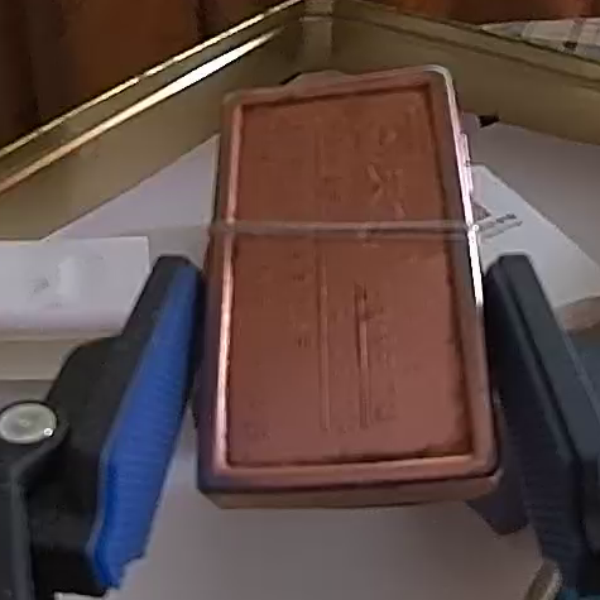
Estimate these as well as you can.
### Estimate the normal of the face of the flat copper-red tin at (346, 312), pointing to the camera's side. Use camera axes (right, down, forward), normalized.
[-0.17, -0.44, -0.88]

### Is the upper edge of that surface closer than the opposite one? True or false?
False

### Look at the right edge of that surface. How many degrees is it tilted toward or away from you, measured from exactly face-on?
8 deg toward

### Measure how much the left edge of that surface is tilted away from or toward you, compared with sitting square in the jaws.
8 deg away

